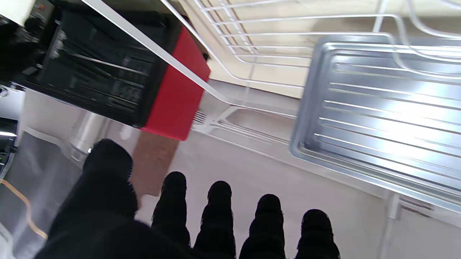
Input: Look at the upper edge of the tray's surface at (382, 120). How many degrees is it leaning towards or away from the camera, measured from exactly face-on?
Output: towards the camera by 6°
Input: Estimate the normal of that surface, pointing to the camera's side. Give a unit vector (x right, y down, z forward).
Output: (-0.48, 0.14, -0.86)
